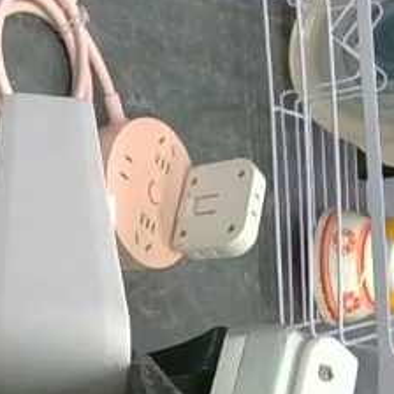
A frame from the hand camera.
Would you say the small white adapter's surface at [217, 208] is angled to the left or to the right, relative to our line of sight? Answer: Left
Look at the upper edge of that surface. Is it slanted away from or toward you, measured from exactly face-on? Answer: Away
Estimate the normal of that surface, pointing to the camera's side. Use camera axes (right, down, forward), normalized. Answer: x=-0.53, y=-0.47, z=-0.71
